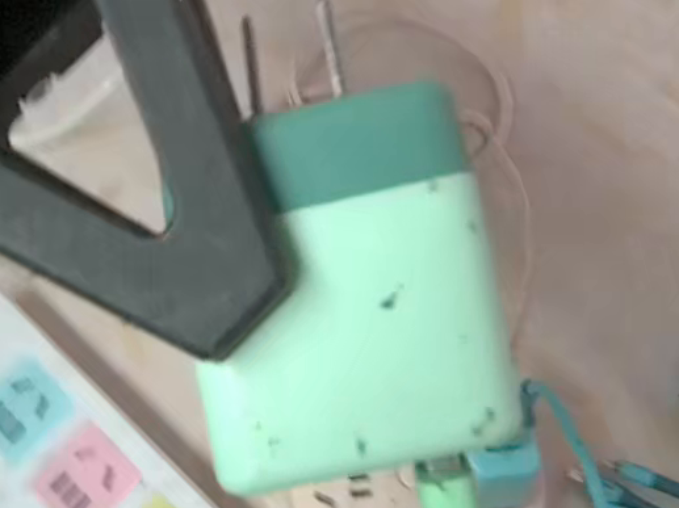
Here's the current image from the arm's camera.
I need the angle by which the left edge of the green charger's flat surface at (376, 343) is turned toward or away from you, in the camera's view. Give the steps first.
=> Normal (right, down, forward): x=0.03, y=0.03, z=-1.00
Result: 4° toward me
